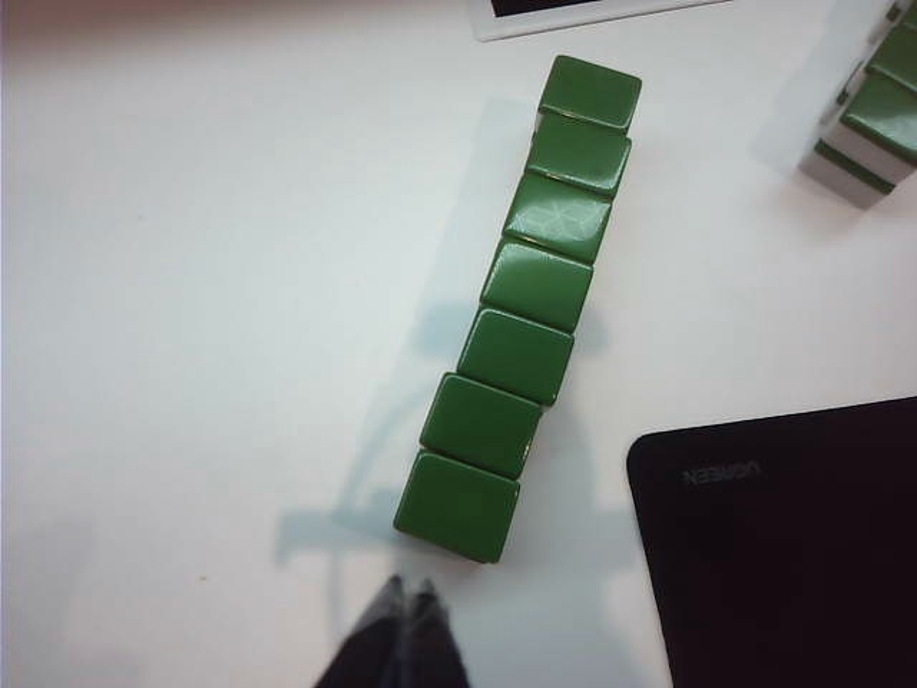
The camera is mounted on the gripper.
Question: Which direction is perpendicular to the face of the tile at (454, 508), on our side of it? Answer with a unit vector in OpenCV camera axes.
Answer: x=0.01, y=-0.26, z=-0.97

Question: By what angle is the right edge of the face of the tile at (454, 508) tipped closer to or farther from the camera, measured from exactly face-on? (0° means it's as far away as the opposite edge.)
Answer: 0°

